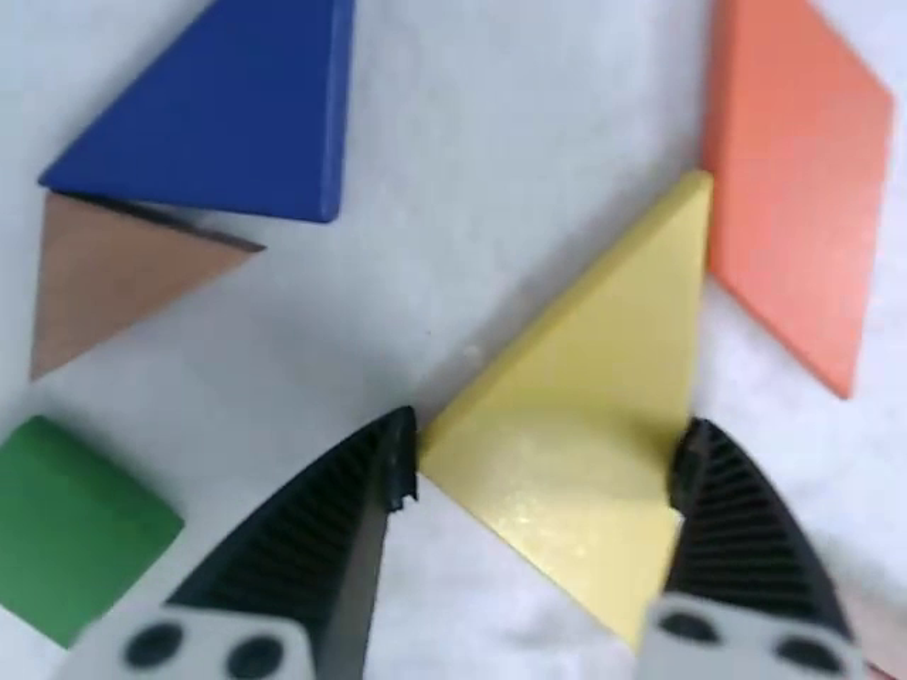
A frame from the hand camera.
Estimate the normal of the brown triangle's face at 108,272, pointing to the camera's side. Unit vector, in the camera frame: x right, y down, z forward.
x=-0.01, y=0.38, z=-0.92
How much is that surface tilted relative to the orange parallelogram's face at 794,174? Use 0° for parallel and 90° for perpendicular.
3 degrees
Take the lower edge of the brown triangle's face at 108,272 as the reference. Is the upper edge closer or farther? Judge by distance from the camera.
closer
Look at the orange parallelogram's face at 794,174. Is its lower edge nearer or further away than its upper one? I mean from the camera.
further away
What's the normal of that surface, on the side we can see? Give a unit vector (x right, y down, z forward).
x=0.03, y=0.34, z=-0.94
